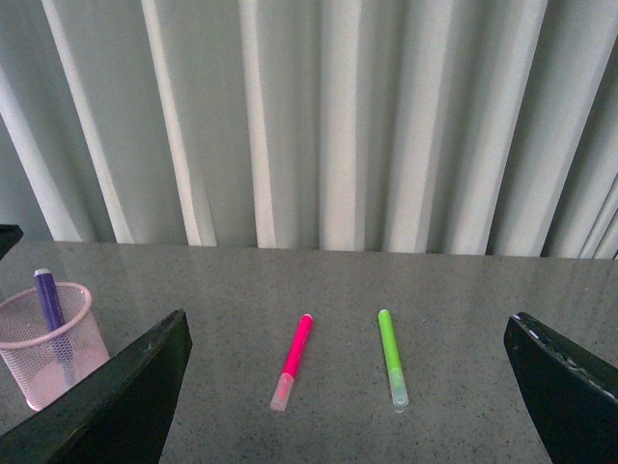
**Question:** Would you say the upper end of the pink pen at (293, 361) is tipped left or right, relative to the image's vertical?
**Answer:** right

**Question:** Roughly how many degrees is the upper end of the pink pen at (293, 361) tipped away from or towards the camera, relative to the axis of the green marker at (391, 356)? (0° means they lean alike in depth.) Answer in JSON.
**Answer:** {"direction": "towards", "degrees": 3}

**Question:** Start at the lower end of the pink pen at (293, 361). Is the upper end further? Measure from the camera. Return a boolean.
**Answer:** true

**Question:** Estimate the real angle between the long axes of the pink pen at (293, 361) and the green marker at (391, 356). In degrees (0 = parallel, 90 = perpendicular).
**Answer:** 11°

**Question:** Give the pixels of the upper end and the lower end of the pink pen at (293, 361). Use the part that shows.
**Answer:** (309, 314) and (276, 410)

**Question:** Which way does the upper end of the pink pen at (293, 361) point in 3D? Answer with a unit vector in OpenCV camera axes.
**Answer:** [0.23, -0.49, 0.84]

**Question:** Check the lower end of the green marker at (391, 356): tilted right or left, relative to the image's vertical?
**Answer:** right

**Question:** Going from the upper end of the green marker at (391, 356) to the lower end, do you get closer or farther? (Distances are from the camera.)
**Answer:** closer

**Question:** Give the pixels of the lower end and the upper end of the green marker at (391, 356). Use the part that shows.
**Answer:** (401, 406) and (382, 309)

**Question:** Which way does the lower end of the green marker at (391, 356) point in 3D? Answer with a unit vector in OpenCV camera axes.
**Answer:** [-0.04, 0.48, -0.88]

